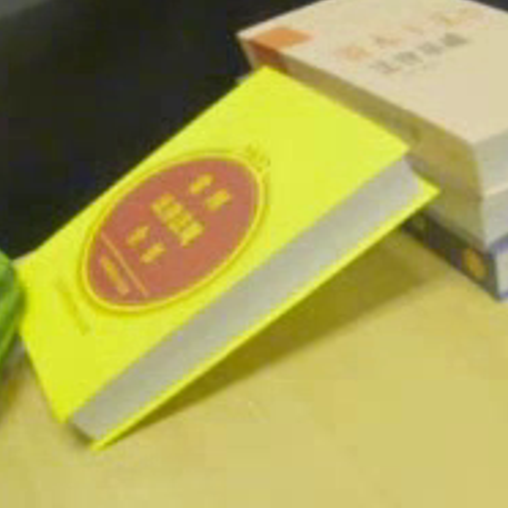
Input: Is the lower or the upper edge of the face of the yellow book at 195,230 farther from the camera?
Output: the upper edge
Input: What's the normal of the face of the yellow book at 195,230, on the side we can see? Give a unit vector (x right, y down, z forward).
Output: [-0.46, -0.61, -0.65]
